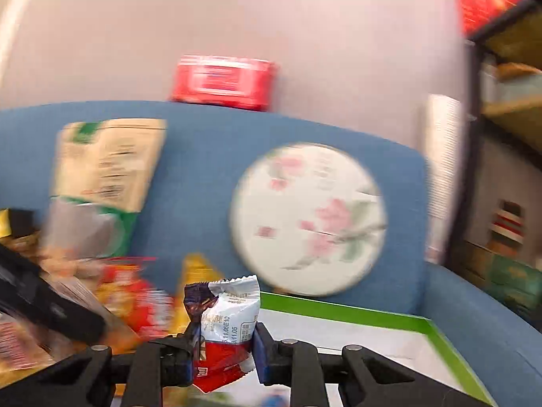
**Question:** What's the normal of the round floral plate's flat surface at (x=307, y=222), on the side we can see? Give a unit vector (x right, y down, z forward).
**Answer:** [-0.07, -0.04, -1.00]

